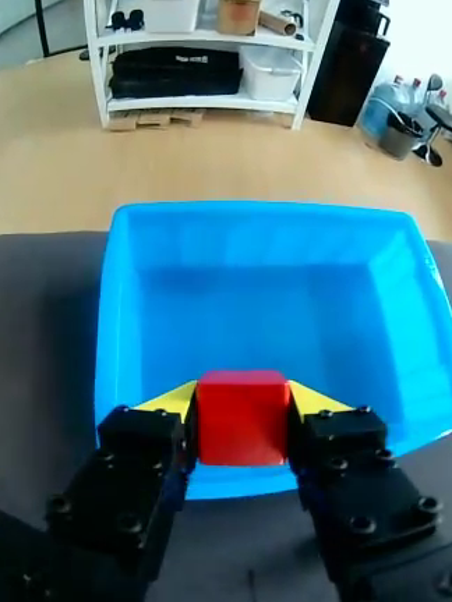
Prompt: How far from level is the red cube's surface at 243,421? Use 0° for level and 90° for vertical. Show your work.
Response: Normal (right, down, forward): (-0.04, -0.06, -1.00)
Up: (0.08, -0.40, -0.91)
Result: 21 degrees

